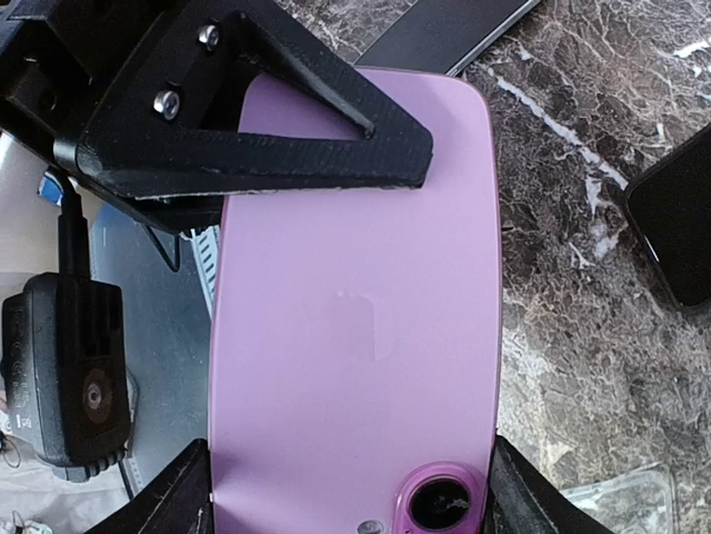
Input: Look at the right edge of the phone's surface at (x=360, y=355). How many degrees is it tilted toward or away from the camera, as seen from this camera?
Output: 3° away from the camera
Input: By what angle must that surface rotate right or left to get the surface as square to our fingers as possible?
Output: Turn it 1° left
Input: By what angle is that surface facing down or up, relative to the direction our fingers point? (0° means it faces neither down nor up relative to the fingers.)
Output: 34° up
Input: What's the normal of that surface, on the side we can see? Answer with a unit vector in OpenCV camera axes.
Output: (0.04, -0.15, -0.99)
